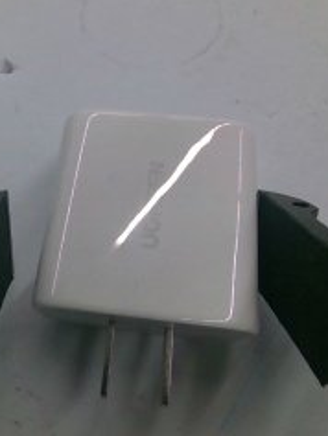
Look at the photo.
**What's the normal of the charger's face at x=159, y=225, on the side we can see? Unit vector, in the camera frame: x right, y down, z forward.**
(0.10, -0.35, -0.93)

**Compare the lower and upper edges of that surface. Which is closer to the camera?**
Lower.

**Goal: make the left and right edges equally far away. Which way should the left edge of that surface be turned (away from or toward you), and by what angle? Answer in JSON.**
{"turn": "away", "degrees": 5}

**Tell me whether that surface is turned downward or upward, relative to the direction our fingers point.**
Up.

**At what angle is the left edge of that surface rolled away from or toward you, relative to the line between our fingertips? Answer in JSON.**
{"direction": "away", "degrees": 3}

